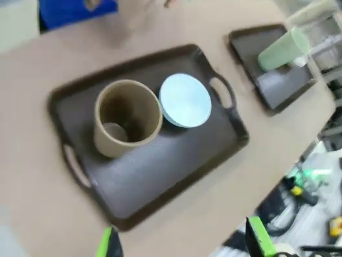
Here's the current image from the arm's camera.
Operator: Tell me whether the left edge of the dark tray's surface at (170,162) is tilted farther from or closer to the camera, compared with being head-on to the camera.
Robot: Closer
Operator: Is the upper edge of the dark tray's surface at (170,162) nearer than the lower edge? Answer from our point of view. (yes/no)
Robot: No
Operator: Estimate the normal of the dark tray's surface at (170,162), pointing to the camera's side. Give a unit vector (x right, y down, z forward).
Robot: [0.40, -0.27, -0.88]
